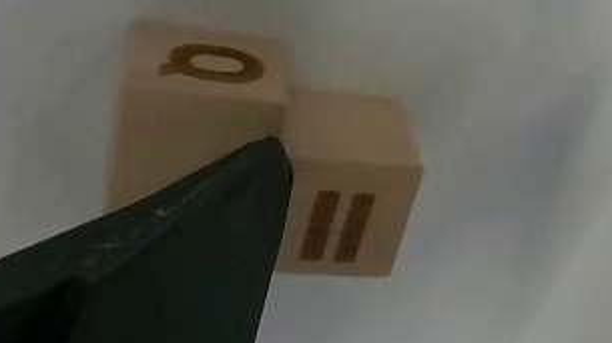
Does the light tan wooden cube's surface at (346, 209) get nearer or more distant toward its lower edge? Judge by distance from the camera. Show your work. Normal (right, down, forward): [0.13, 0.54, -0.83]
Result: More distant.
